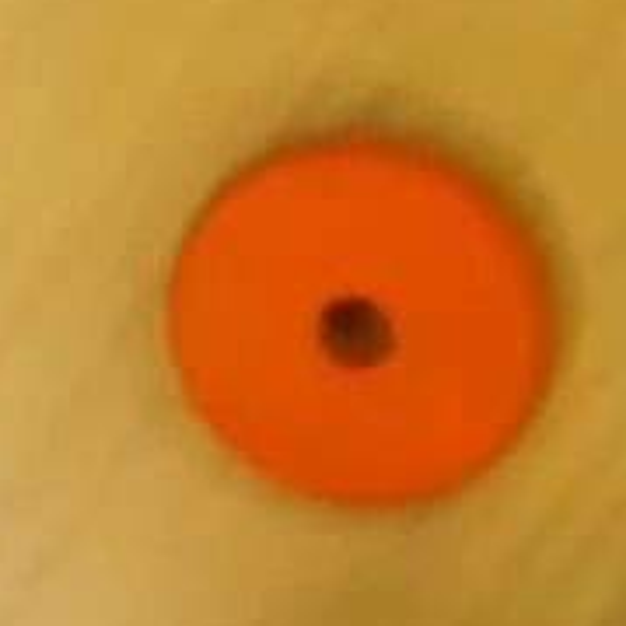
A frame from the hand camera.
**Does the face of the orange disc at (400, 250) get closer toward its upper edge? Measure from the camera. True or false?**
true

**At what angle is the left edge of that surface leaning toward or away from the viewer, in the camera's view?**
away from the viewer by 8 deg

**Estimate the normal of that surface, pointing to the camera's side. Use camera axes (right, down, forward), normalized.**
[-0.17, 0.20, -0.97]

